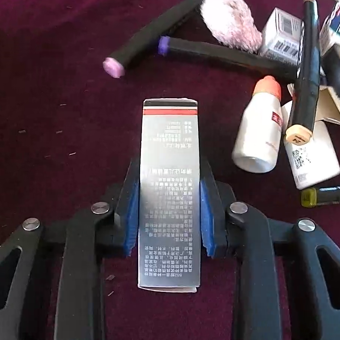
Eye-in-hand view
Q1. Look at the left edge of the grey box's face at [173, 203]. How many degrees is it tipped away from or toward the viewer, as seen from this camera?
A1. 0 degrees

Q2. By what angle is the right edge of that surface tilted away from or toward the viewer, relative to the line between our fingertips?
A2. Toward by 3 degrees

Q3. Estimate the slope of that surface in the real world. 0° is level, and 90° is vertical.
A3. 9 degrees

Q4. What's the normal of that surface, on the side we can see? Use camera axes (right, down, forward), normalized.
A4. (-0.02, -0.18, -0.98)

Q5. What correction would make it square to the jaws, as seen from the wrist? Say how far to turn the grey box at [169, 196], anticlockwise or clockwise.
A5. Turn it anticlockwise by 1 degree

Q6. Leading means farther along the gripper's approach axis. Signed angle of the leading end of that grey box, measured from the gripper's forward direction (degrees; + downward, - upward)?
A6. -49

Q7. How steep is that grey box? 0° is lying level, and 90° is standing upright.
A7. 2 degrees

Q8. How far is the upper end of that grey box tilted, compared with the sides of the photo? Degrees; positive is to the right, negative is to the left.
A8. 1

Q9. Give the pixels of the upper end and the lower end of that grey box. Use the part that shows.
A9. [170, 98] and [167, 292]

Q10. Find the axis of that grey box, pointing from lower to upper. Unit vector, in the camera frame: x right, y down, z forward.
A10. (0.01, -0.98, 0.18)

